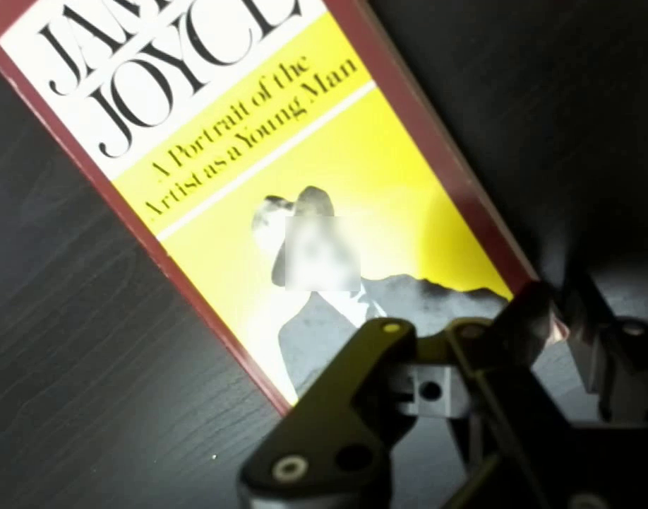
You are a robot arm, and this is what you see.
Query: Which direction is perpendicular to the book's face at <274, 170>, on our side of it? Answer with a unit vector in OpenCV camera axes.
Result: x=-0.35, y=0.32, z=-0.88
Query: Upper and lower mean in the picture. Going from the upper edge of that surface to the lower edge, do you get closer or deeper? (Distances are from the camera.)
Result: deeper
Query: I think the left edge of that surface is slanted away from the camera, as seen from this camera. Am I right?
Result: yes
